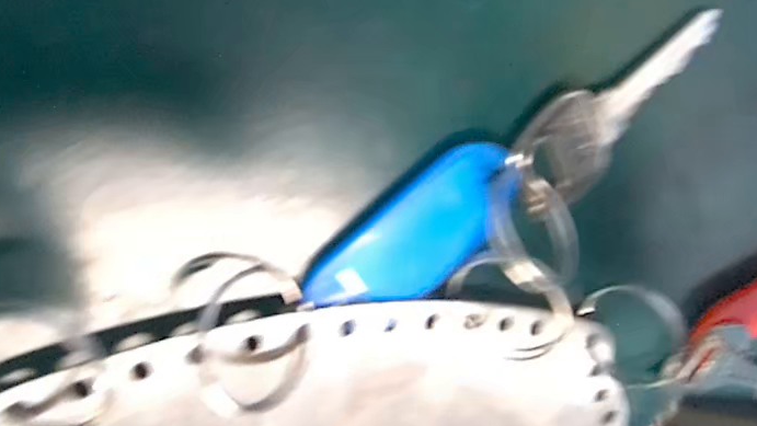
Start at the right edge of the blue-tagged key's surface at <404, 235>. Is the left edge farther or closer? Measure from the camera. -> Closer.
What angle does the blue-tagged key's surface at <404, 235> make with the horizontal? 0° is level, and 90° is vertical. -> 1 degree.
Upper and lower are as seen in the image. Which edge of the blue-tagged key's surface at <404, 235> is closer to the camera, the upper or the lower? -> Upper.
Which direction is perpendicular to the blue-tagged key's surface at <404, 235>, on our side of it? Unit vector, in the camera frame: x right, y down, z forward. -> (0.44, 0.47, -0.77)
